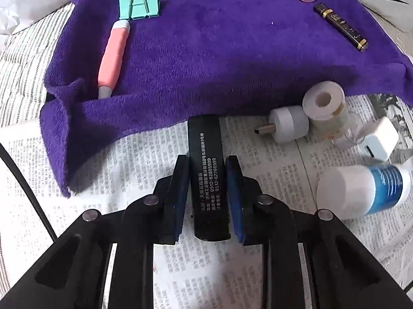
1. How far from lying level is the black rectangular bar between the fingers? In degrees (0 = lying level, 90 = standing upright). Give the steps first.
Ends: upper (202, 115); lower (212, 241)
Axis, lower to upper (right, down, forward): [-0.07, -0.98, 0.18]
Up: [0.02, -0.21, -0.98]
Result: 2 degrees
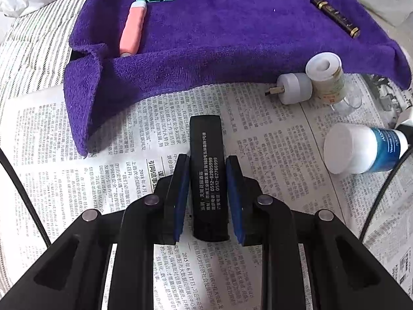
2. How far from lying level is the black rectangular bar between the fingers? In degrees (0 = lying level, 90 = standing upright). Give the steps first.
Ends: lower (211, 242); upper (206, 114)
Axis, upper to lower (right, down, forward): [0.03, 0.96, -0.27]
Up: [0.07, -0.22, -0.97]
Result: 3 degrees
